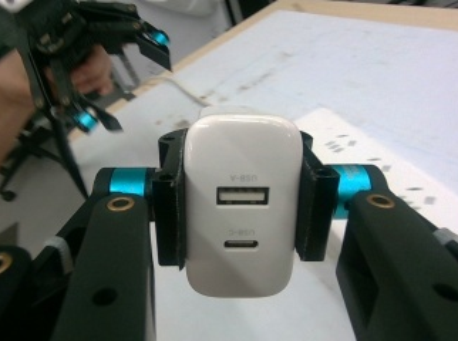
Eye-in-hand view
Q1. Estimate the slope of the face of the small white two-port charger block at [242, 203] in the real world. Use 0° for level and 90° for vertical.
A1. 61 degrees

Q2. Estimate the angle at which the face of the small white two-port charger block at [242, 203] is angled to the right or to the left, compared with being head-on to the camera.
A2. 4 degrees to the right

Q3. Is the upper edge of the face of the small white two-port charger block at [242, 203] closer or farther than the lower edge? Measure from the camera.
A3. Closer

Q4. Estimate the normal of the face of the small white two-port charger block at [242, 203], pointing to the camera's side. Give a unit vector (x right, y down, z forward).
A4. [0.03, 0.24, -0.97]

